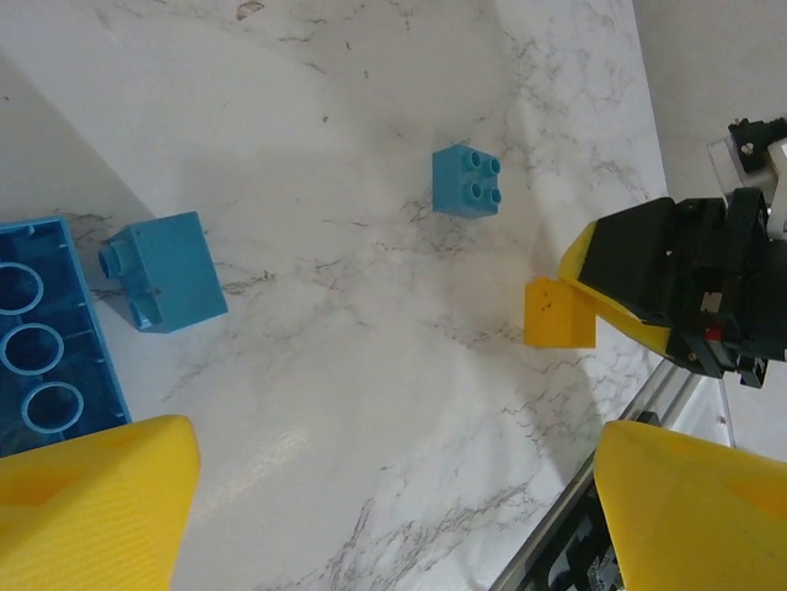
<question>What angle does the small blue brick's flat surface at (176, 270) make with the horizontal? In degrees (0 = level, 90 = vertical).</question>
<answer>0°</answer>
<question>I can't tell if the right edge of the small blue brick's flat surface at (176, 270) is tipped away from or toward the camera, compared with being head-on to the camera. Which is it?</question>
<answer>away</answer>
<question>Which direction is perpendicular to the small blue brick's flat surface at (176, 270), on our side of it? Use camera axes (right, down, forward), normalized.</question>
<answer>x=0.66, y=-0.05, z=-0.75</answer>
